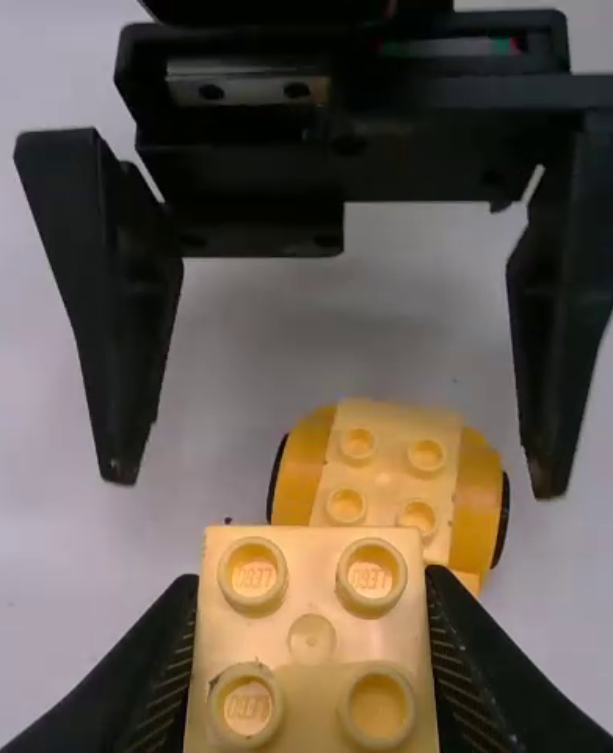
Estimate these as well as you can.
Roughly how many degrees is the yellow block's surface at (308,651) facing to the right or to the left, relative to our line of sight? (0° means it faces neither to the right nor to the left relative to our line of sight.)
left by 2°
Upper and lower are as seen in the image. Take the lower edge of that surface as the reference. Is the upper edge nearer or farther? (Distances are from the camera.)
farther
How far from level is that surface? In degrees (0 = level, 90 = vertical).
2°
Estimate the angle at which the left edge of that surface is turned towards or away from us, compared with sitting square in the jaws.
away by 1°
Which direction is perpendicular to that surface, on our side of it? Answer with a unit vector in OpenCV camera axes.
x=-0.03, y=-0.55, z=-0.84
